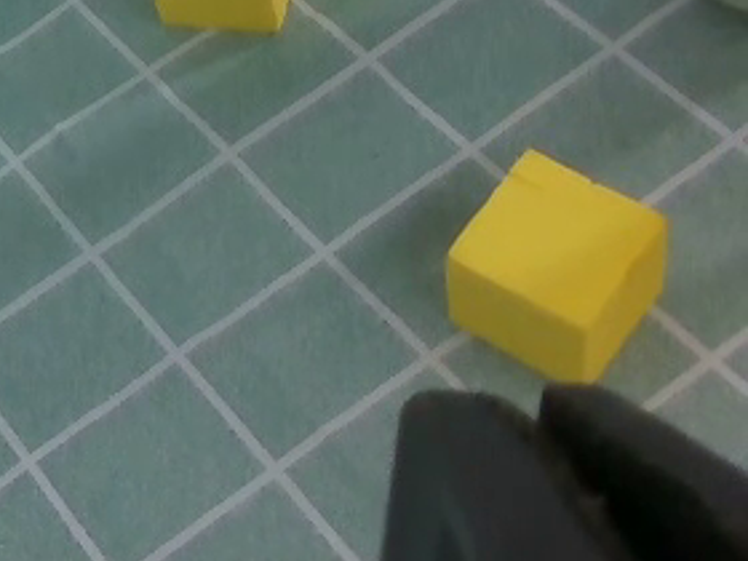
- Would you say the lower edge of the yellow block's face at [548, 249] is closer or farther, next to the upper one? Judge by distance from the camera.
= closer
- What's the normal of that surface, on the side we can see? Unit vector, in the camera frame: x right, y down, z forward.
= (-0.08, -0.47, -0.88)
